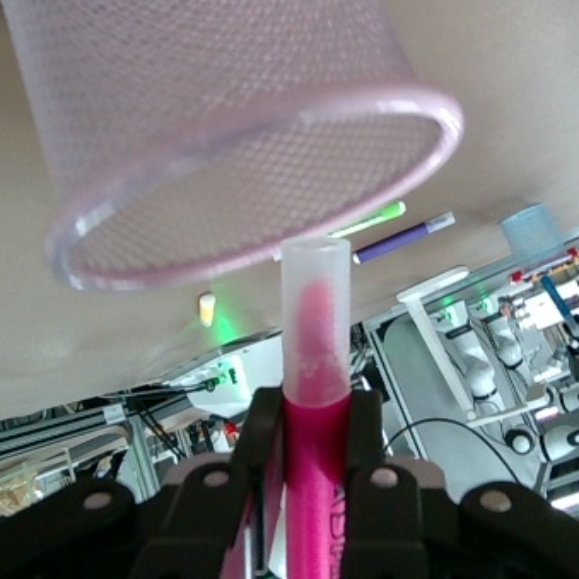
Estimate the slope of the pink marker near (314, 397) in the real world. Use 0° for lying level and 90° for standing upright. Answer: 62 degrees
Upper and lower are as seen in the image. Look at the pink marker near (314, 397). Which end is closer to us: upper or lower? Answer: upper
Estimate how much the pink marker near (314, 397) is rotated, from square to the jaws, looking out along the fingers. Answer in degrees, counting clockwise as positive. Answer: 1
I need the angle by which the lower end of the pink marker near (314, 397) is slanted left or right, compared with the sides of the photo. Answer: 0 degrees
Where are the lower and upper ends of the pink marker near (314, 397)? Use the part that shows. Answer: (315, 578) and (314, 239)
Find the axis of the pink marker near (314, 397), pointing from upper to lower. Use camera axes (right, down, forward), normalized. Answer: [0.01, 0.98, 0.18]
